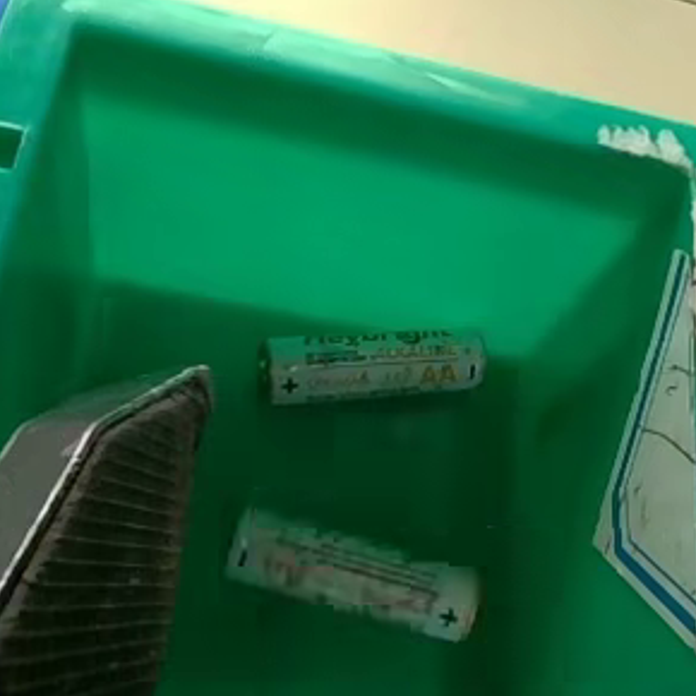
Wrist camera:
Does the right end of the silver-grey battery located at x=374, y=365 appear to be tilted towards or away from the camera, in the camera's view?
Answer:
Away.
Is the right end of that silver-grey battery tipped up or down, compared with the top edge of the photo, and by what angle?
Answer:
5 degrees up.
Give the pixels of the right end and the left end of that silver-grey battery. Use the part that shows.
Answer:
x=485, y=356 and x=262, y=375
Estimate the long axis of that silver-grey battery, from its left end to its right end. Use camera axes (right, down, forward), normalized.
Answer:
(0.96, -0.07, 0.25)
